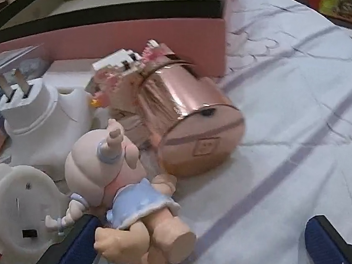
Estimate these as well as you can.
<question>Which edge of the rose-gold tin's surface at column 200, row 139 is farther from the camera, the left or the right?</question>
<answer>the right edge</answer>
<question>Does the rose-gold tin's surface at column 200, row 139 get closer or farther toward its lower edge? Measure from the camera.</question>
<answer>farther</answer>
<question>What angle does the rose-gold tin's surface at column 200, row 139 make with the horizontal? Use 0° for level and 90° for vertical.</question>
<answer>80 deg</answer>
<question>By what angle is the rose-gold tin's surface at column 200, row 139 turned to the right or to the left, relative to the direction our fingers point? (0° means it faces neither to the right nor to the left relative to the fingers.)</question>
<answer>26 deg to the right</answer>
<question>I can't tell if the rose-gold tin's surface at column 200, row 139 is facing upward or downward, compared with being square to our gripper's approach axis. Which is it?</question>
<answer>downward</answer>
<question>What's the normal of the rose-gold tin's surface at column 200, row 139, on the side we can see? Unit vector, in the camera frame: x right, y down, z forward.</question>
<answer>(0.33, 0.53, -0.78)</answer>
